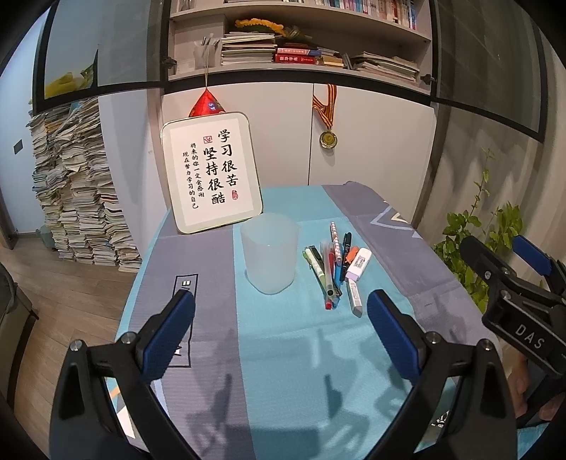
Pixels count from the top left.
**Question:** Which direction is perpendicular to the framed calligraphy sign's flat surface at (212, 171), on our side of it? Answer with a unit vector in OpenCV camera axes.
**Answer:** x=0.39, y=0.13, z=-0.91

